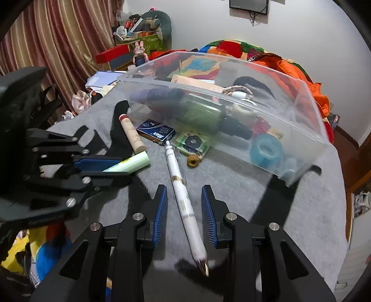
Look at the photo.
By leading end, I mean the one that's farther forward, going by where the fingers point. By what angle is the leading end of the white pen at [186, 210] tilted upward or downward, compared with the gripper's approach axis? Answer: 34° up
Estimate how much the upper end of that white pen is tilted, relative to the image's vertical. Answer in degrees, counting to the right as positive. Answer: -16
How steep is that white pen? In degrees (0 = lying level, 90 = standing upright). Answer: 2°
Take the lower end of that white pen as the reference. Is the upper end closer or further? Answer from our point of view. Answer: further
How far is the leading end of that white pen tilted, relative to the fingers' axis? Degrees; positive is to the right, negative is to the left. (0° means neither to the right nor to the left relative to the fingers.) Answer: -17
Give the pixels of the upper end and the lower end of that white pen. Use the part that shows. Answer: [167, 141] and [206, 276]
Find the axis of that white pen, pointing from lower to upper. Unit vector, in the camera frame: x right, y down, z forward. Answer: (-0.26, -0.72, 0.65)
